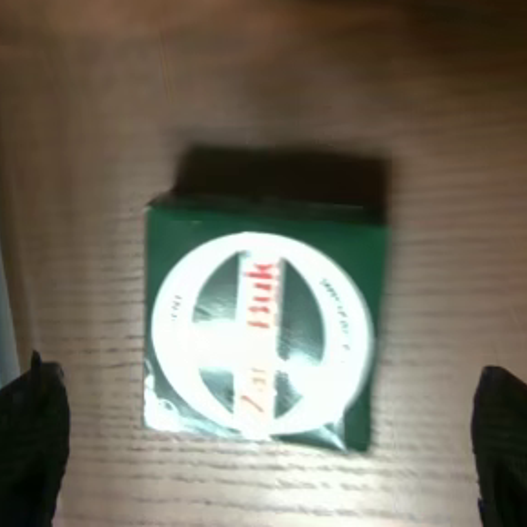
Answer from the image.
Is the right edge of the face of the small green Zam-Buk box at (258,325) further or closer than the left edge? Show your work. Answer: Normal (right, down, forward): (-0.14, 0.29, -0.95)
Result: closer
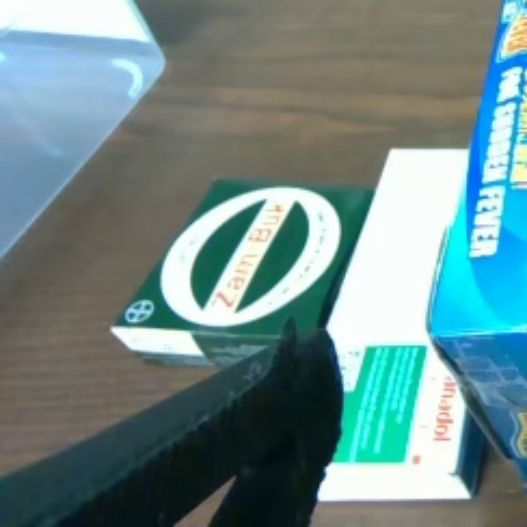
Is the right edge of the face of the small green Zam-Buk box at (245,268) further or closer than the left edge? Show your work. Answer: Normal (right, down, forward): (-0.36, -0.56, -0.74)
Result: closer
